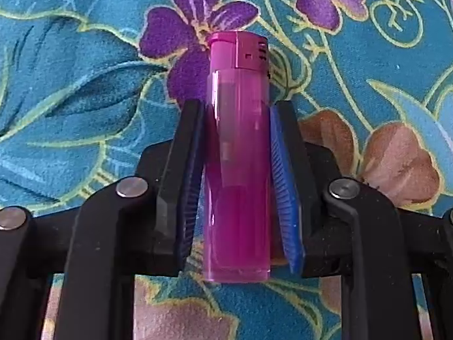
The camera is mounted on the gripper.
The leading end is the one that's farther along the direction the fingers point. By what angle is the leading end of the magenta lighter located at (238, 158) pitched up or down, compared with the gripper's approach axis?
Up by 50 degrees.
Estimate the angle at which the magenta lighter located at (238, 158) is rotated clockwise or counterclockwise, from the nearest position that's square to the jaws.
0 degrees.
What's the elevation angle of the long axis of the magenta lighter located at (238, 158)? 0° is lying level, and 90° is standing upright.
5 degrees.
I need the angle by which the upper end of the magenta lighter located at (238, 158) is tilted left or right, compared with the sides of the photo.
0 degrees.
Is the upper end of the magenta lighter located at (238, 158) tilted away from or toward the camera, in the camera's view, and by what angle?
Away from the camera by 3 degrees.
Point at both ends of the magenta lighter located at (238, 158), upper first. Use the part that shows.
(237, 30) and (239, 284)
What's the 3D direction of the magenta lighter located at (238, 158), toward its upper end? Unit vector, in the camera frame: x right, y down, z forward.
[0.00, -1.00, 0.02]
